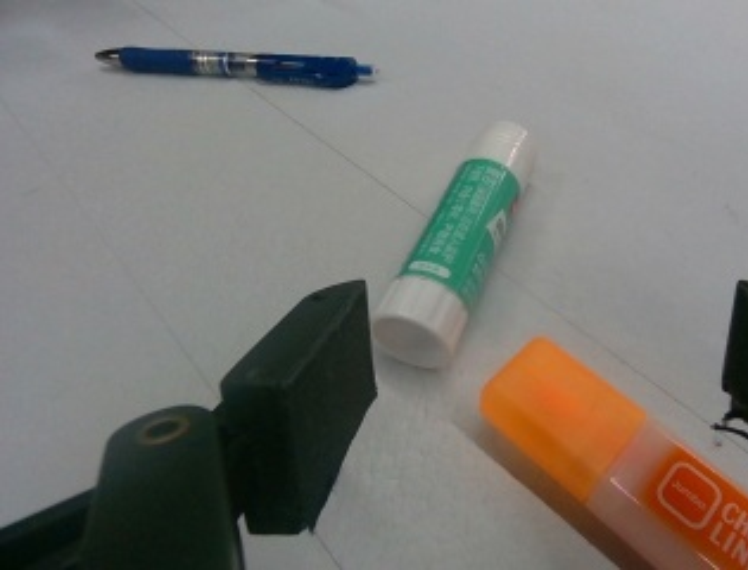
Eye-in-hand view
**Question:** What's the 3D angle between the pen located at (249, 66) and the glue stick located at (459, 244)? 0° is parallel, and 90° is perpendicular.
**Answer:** 81 degrees

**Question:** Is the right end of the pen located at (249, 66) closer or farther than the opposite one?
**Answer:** closer

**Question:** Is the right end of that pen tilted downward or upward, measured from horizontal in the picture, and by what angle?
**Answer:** down by 4 degrees

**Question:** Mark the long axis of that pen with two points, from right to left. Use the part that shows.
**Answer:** (374, 75) and (96, 56)

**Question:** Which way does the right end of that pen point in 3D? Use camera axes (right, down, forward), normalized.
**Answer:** x=0.94, y=0.10, z=-0.32

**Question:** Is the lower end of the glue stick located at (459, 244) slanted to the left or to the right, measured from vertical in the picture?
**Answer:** left

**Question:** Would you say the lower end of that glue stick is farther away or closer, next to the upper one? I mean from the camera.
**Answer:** closer

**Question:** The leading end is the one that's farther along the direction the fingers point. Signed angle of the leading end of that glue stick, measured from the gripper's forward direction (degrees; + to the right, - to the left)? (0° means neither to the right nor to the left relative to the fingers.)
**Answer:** 20

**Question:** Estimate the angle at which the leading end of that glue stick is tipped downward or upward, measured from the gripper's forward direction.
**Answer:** up by 34 degrees

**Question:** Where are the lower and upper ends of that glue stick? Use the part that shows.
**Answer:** (403, 362) and (516, 124)

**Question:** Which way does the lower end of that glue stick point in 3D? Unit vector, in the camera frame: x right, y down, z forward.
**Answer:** x=-0.42, y=0.75, z=-0.51

